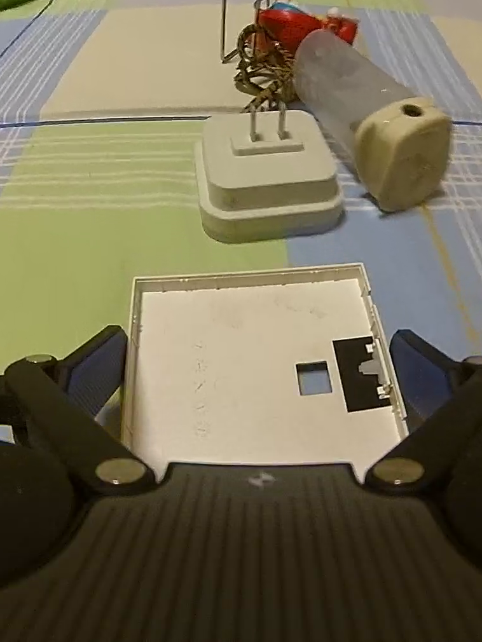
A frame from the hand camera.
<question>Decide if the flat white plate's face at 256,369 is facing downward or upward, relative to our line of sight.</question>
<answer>up</answer>
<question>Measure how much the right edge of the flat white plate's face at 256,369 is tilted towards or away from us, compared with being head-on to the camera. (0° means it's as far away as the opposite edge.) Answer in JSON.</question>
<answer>{"direction": "towards", "degrees": 2}</answer>
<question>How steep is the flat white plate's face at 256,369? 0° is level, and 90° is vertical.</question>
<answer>3 degrees</answer>
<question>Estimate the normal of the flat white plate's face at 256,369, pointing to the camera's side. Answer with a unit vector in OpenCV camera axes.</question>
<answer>[-0.06, -0.48, -0.88]</answer>
